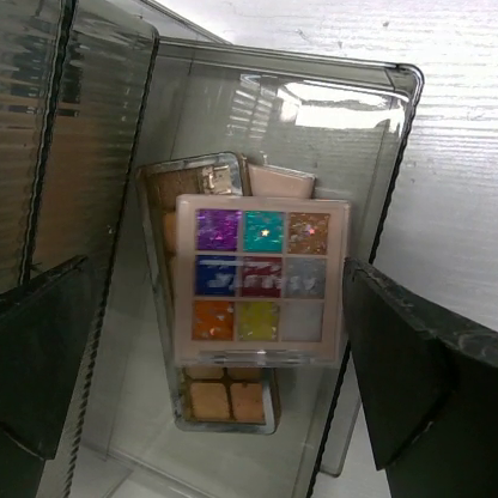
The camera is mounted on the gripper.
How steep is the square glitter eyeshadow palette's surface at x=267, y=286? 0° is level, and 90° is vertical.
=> 25°
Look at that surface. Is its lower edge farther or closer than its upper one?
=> farther
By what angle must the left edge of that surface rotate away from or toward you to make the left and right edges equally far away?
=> turn it 9° away from me
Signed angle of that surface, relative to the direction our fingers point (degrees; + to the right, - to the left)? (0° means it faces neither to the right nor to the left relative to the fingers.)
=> 8
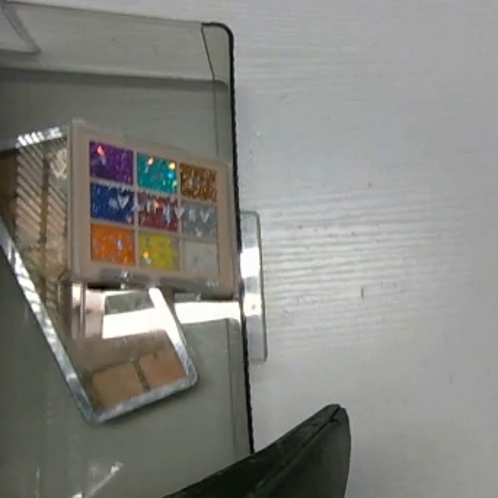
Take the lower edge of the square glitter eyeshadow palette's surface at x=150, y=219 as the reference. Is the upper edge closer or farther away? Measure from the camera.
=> farther away
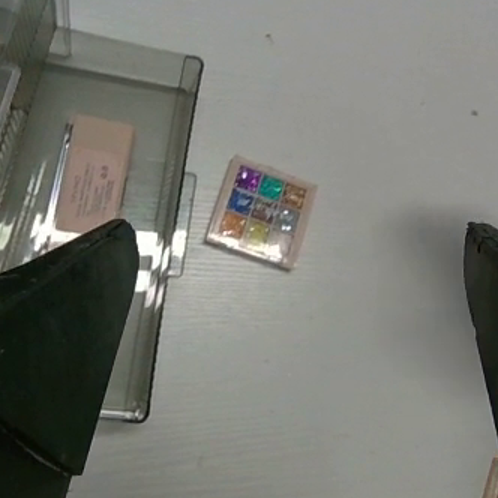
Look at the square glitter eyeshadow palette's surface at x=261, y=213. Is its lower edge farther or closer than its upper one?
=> closer
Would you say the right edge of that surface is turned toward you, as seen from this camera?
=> nope
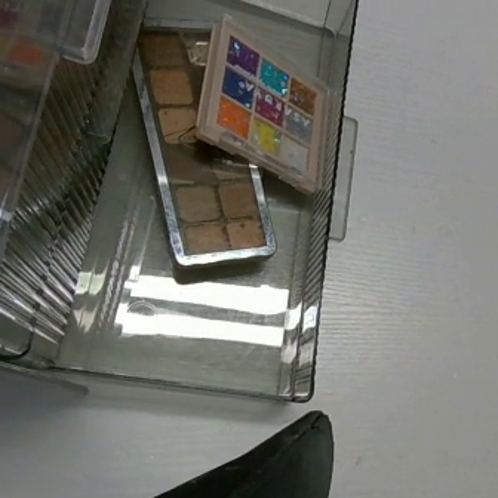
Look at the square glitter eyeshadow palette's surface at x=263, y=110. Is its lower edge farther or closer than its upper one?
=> closer
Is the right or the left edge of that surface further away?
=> the right edge
